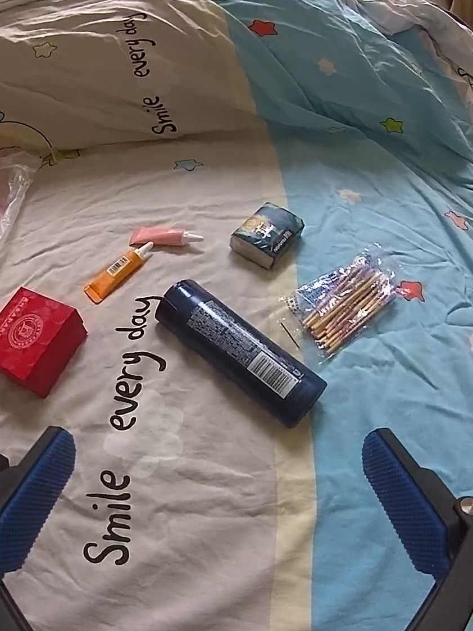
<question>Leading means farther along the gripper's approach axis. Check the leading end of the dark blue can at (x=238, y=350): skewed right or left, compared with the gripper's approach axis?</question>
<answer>left</answer>
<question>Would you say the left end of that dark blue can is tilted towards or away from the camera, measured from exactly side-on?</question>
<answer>away</answer>
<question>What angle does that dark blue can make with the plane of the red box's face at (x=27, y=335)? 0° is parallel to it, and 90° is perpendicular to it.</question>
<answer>1°</answer>
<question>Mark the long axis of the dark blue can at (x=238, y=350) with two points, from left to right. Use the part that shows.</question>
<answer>(x=167, y=290) and (x=309, y=410)</answer>
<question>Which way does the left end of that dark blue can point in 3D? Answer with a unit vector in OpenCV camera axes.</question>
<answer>[-0.73, -0.58, 0.37]</answer>
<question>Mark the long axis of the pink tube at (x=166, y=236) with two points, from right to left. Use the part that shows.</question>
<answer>(x=203, y=239) and (x=129, y=235)</answer>
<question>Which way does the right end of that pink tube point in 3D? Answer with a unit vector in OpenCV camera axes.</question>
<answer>[0.97, 0.14, -0.18]</answer>
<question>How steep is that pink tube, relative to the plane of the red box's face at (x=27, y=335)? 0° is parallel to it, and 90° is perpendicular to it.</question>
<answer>5°</answer>
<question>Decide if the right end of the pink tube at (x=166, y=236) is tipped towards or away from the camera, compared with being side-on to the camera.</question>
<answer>towards</answer>
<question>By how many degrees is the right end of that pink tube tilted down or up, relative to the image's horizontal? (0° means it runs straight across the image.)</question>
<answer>down by 3°</answer>
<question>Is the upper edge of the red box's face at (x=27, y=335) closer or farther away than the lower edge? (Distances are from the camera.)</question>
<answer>farther away</answer>
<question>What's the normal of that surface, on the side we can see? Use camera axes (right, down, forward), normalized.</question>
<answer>[0.01, -0.57, -0.82]</answer>
